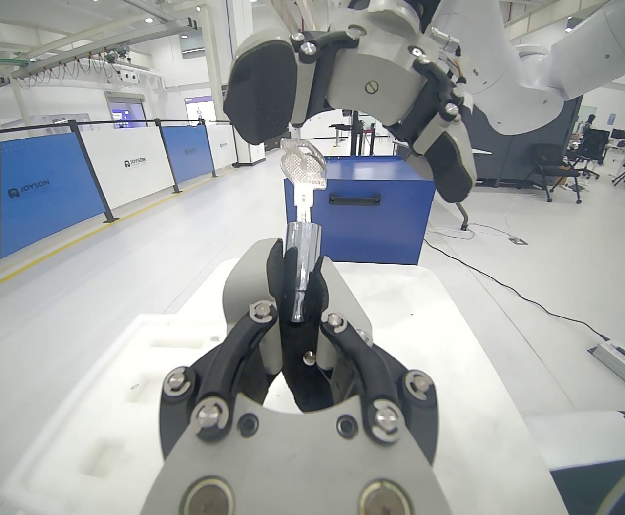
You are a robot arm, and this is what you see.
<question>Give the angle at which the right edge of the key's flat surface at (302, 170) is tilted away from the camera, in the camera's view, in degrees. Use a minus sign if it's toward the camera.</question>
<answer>5</answer>
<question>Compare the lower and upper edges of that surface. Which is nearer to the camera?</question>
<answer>lower</answer>
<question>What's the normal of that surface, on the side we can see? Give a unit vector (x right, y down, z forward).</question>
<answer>[0.13, -0.07, -0.99]</answer>
